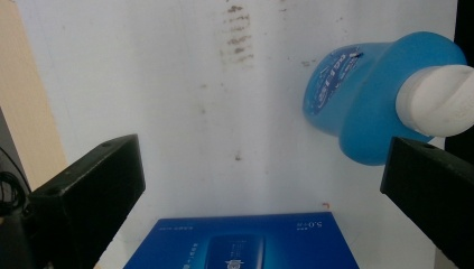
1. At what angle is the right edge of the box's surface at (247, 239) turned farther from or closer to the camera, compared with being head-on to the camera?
Closer by 8°.
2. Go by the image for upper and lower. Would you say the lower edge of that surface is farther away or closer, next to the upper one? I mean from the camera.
Closer.
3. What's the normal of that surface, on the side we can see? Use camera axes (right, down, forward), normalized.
[-0.10, -0.97, -0.23]
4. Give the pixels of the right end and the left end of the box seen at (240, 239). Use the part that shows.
(352, 236) and (129, 242)
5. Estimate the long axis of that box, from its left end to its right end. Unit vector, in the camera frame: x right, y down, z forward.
[0.99, -0.08, -0.12]
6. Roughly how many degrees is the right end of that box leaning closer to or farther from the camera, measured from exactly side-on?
Closer by 8°.
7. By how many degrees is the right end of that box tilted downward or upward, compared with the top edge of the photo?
Up by 2°.
